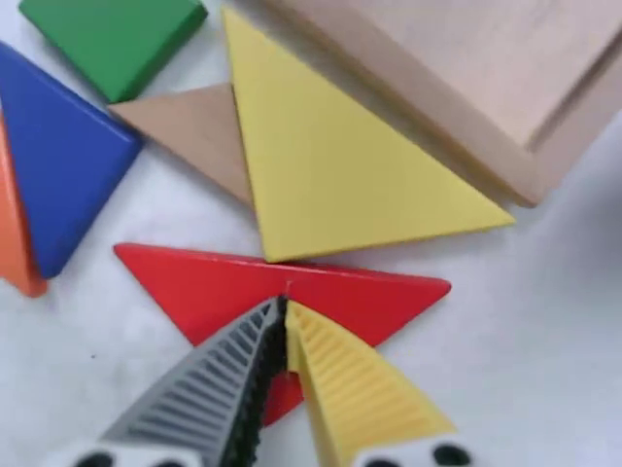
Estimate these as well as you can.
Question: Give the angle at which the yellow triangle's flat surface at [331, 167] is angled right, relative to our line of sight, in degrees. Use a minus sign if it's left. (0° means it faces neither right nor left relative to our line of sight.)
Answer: -1

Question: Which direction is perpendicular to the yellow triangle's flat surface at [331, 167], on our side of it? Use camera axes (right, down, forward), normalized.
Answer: (-0.06, 0.06, -1.00)

